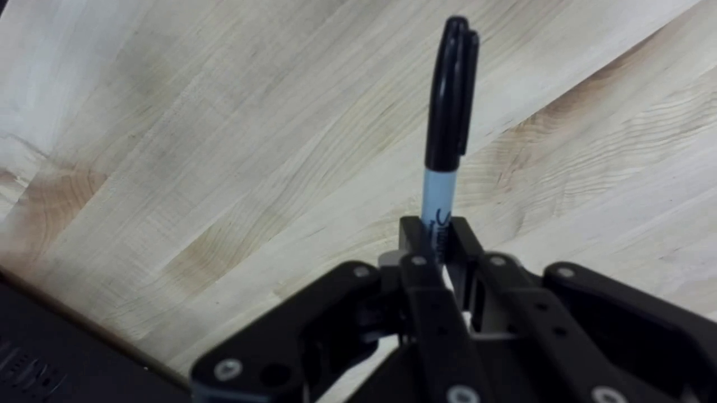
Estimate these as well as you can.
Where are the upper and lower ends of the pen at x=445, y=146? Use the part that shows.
x=462, y=16 and x=429, y=265
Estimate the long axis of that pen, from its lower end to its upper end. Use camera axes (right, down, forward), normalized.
[0.03, -0.90, -0.43]
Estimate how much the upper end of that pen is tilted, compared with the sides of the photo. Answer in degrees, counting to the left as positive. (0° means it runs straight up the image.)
-7
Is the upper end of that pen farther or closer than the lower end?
Closer.
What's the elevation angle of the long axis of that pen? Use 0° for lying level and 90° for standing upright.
8 deg.
